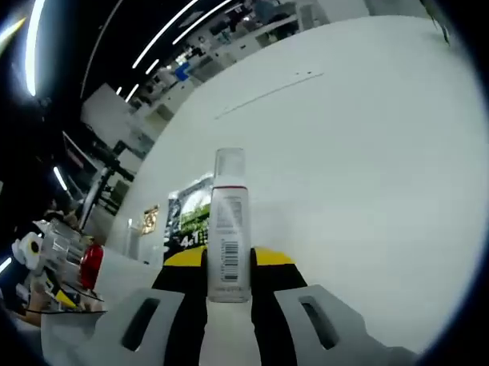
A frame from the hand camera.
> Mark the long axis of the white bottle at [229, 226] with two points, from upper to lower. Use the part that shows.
[229, 148] and [230, 302]
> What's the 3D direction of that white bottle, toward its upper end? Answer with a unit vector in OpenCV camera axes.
x=-0.05, y=-0.83, z=0.55
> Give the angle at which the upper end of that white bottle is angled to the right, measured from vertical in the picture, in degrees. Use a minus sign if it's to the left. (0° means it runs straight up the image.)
0
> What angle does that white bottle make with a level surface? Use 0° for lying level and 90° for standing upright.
6 deg
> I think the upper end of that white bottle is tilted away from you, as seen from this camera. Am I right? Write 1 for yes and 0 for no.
1
